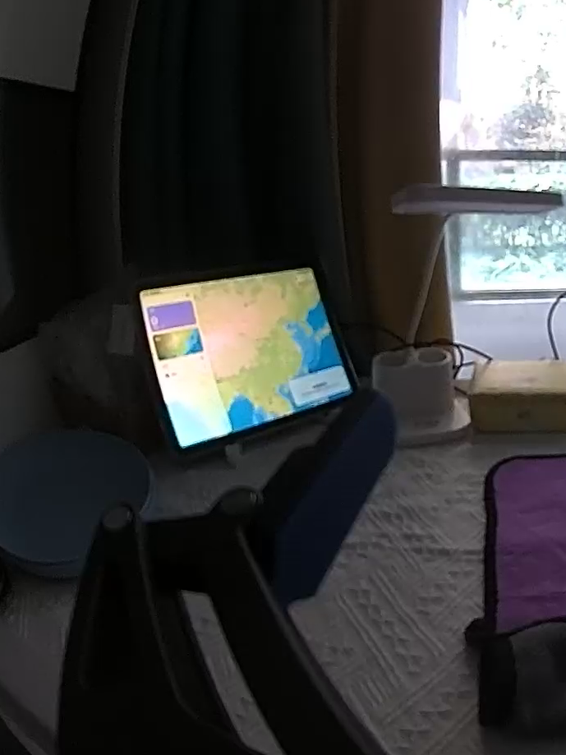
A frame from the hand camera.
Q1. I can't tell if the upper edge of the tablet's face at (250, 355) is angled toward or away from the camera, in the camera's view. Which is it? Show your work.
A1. Normal (right, down, forward): (0.35, -0.20, -0.91)
Result: away from the camera

